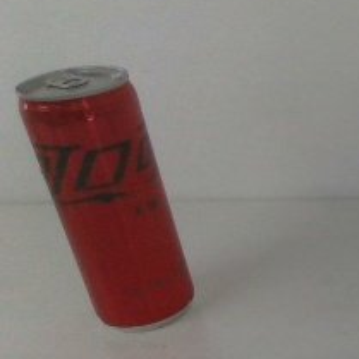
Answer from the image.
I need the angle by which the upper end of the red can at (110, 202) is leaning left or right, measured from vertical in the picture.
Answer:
Left by 18 deg.
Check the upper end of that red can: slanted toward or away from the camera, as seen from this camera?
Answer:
Toward.
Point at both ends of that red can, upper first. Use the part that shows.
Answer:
(68, 69) and (150, 328)
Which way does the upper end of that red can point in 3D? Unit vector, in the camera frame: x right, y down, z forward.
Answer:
(-0.20, -0.90, -0.38)
